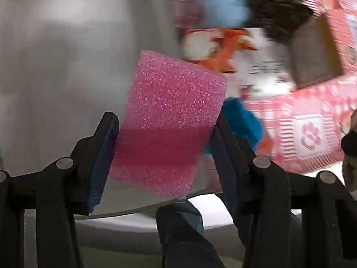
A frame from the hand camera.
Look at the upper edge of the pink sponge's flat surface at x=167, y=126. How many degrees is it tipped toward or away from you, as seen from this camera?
7° toward.
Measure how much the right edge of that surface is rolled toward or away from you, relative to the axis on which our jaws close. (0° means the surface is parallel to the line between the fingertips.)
6° toward.
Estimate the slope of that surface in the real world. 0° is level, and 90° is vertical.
13°.
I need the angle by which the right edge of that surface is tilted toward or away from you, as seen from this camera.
4° toward.
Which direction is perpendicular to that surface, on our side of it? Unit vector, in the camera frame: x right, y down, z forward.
[-0.03, 0.16, -0.99]
